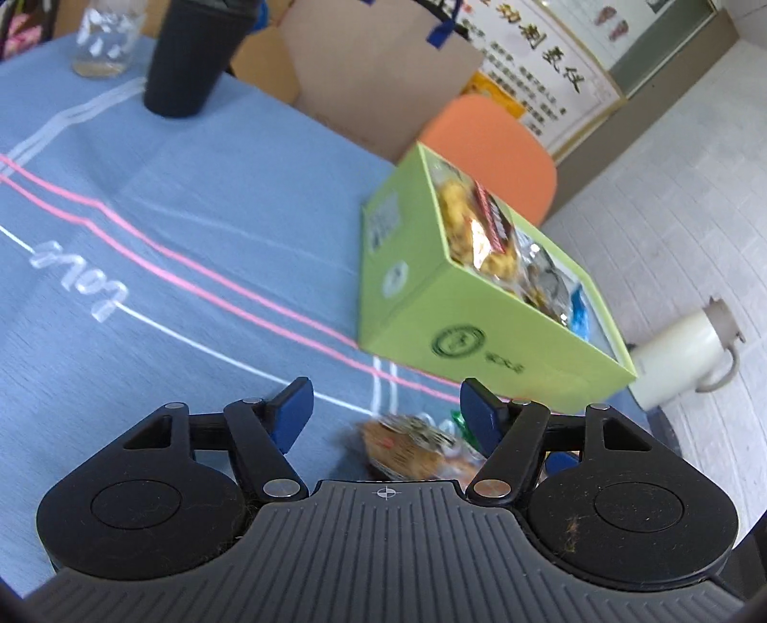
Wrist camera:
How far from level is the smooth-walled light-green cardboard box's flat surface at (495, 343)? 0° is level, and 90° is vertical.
88 degrees
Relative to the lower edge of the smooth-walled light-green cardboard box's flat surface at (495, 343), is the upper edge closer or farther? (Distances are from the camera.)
closer
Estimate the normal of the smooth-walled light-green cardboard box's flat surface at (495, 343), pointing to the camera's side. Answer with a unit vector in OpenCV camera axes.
x=0.03, y=0.75, z=-0.66
